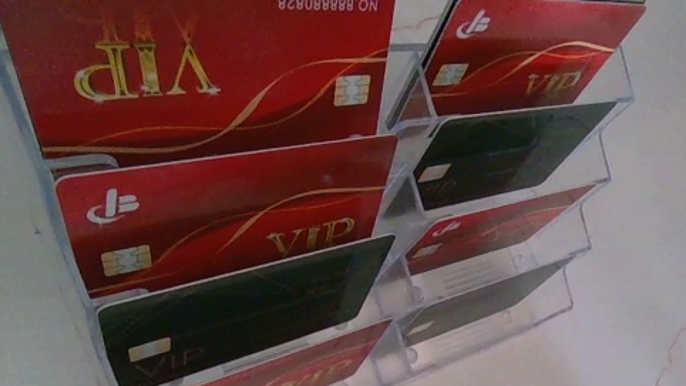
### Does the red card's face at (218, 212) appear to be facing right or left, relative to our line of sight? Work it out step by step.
Normal (right, down, forward): x=0.47, y=0.63, z=-0.62
Result: Right.

